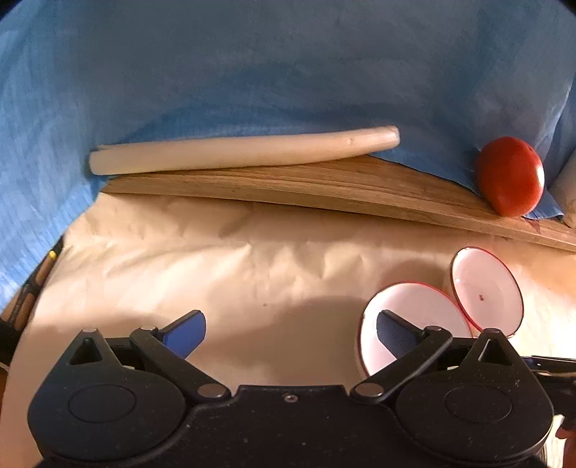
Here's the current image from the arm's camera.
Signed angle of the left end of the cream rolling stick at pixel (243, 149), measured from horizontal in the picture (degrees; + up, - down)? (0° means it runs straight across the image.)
-4
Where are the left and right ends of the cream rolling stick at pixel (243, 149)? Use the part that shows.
(90, 172) and (399, 149)
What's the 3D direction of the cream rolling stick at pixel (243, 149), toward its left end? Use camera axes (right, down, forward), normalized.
x=-0.98, y=0.10, z=-0.20
